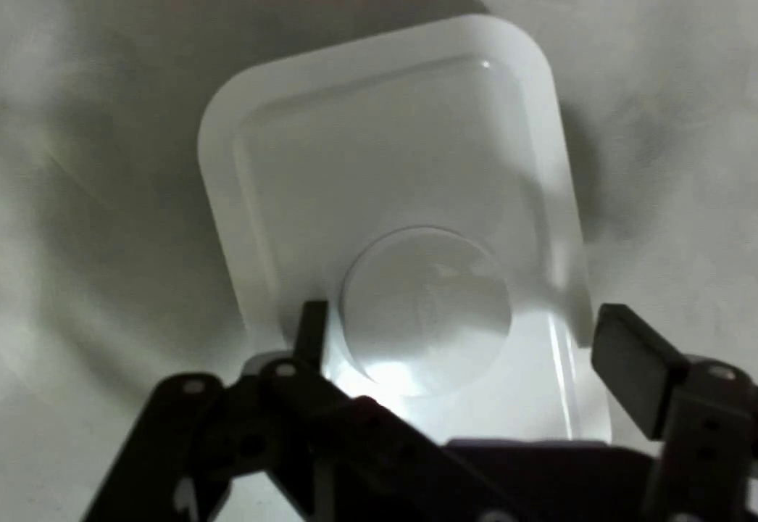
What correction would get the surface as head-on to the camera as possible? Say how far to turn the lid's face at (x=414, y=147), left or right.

Turn it 3° left.

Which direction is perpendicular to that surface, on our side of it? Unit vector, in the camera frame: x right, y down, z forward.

[-0.01, 0.27, -0.96]

